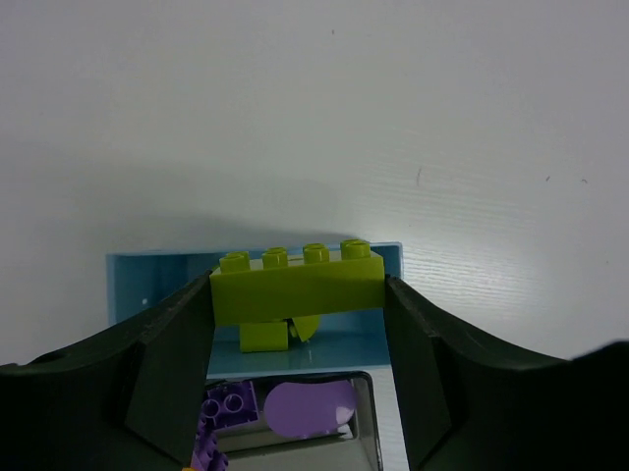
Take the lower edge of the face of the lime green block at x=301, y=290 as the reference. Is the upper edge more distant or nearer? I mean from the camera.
nearer
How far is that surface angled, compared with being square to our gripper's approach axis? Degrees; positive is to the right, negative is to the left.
5
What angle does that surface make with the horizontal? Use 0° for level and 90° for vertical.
9 degrees
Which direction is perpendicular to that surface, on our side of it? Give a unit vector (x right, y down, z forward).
x=0.05, y=0.15, z=-0.99
